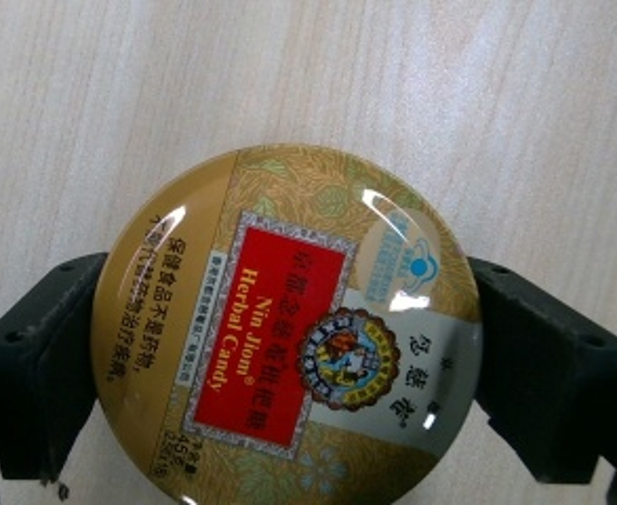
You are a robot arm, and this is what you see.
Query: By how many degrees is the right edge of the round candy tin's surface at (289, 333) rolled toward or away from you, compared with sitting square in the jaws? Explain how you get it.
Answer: Normal (right, down, forward): [0.14, 0.03, -0.99]
Line between the fingertips: [0.99, 0.00, 0.16]
Result: 1 degree toward me
